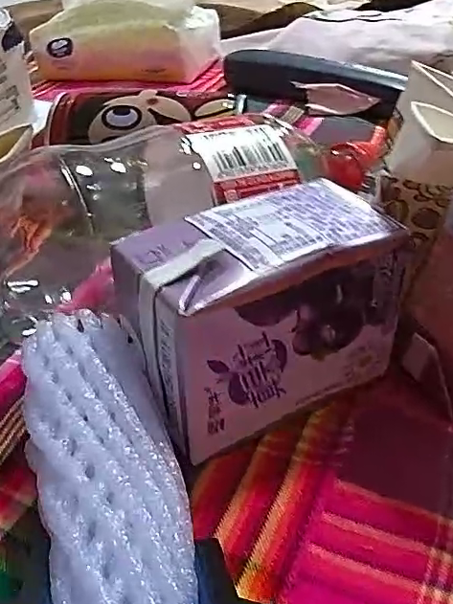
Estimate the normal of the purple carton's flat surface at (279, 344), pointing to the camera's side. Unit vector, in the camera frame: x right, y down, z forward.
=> (0.52, 0.45, -0.72)
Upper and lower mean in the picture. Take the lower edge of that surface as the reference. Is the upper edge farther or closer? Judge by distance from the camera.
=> closer
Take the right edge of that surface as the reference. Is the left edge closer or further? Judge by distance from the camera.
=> closer
